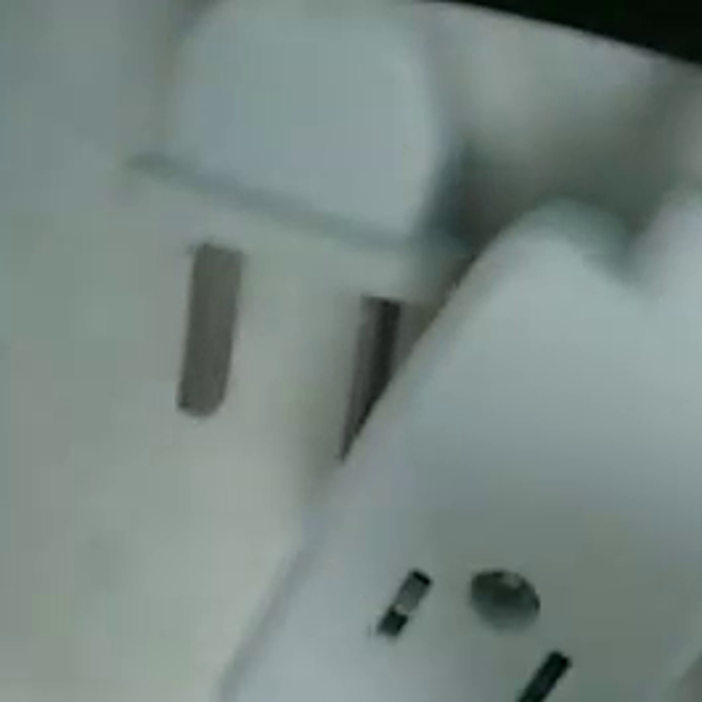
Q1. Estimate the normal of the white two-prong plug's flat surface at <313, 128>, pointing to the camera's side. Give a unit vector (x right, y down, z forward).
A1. x=-0.38, y=0.25, z=-0.89

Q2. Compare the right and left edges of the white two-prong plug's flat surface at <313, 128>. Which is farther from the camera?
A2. The left edge

